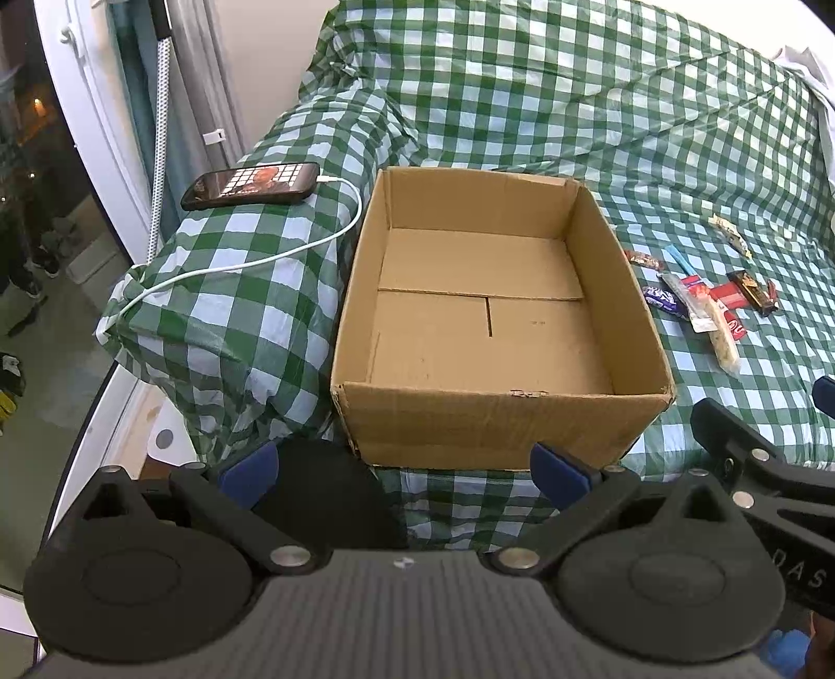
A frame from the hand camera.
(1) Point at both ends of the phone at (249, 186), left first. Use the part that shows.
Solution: (180, 195) and (320, 180)
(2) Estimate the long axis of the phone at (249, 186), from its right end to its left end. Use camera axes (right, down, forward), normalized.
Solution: [-1.00, 0.00, -0.08]
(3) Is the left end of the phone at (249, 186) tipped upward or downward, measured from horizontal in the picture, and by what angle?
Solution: down by 6 degrees
